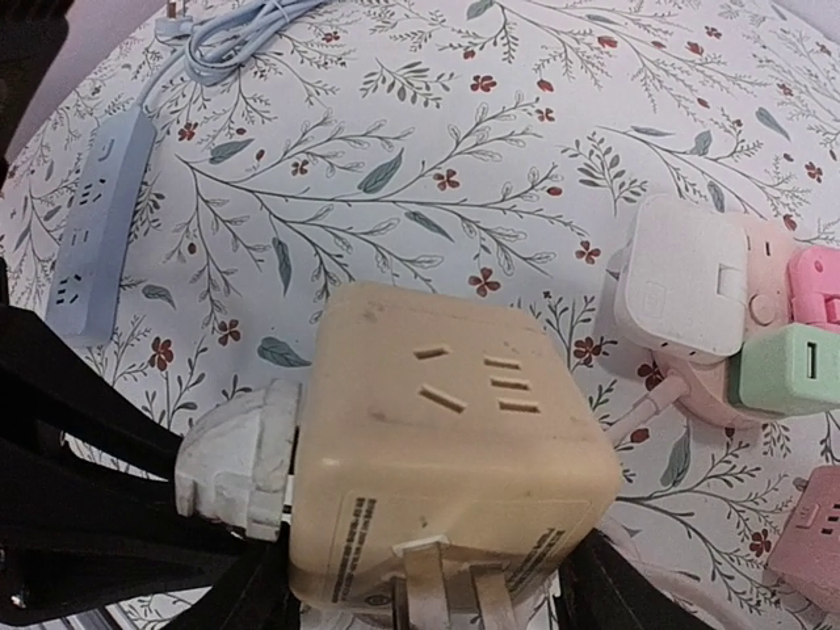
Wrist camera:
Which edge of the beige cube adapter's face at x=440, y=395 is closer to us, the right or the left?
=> left
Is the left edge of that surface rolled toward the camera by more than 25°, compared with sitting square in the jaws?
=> no
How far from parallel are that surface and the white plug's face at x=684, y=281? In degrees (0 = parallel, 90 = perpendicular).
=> 44°
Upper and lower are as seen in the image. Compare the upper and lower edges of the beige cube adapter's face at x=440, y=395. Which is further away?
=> upper
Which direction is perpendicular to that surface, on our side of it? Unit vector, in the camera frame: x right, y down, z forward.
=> [0.24, -0.81, -0.53]
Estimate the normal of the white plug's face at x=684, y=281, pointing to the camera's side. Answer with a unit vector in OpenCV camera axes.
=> [-0.12, -0.29, -0.95]
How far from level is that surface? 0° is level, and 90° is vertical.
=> 1°
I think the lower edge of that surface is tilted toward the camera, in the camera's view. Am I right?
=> yes
